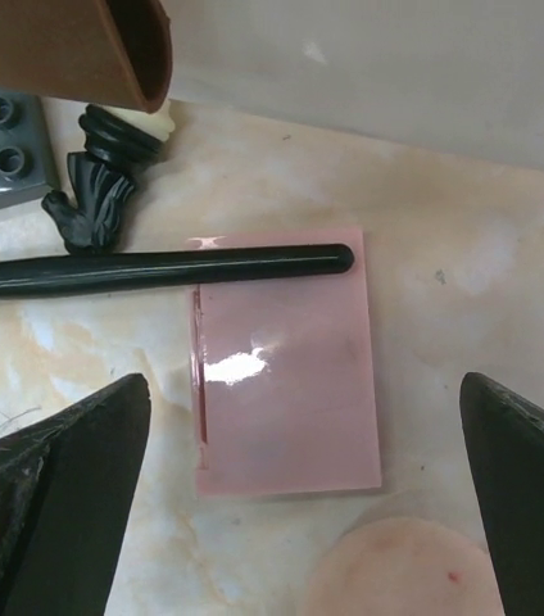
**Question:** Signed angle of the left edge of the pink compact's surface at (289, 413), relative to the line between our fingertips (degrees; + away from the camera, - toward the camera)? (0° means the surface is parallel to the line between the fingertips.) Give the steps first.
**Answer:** Normal (right, down, forward): [-0.03, -0.16, -0.99]
Line between the fingertips: [1.00, 0.01, -0.08]
Result: -3

